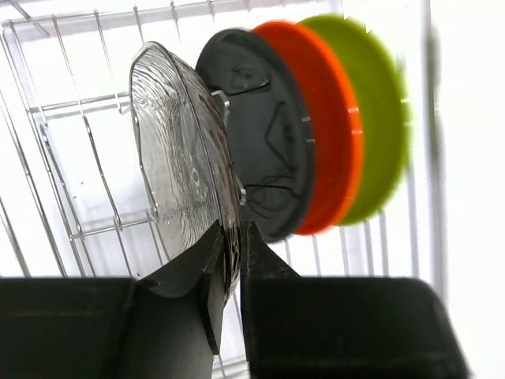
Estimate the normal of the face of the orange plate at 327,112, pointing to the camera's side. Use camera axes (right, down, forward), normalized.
(-0.84, 0.25, -0.49)

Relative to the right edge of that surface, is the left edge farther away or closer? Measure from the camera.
farther away

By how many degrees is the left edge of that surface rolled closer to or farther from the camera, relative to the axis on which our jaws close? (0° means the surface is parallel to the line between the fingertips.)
57° farther

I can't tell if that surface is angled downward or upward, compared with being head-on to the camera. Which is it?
down

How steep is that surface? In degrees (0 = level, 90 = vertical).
69°

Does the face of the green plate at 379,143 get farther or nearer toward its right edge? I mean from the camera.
nearer

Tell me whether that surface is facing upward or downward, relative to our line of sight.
down

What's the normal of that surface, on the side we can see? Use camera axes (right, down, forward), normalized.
(-0.84, 0.22, -0.49)

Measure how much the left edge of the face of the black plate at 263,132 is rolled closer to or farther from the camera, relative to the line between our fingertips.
53° farther

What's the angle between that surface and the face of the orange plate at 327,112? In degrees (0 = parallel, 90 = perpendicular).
4°

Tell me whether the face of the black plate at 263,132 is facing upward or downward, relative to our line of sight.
down

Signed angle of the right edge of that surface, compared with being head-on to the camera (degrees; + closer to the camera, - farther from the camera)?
52

